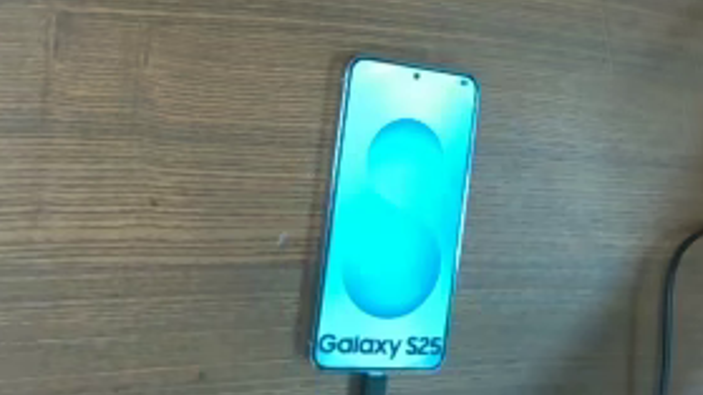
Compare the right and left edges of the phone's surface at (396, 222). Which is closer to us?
left
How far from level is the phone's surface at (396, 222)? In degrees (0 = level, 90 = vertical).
3 degrees
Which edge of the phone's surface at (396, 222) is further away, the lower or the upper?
lower
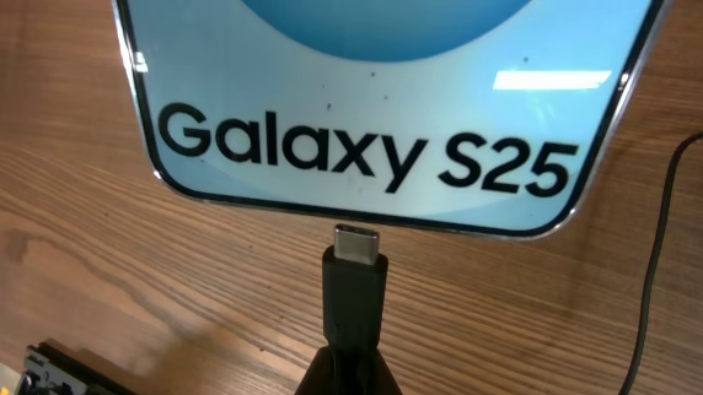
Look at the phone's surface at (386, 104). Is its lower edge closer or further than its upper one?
further
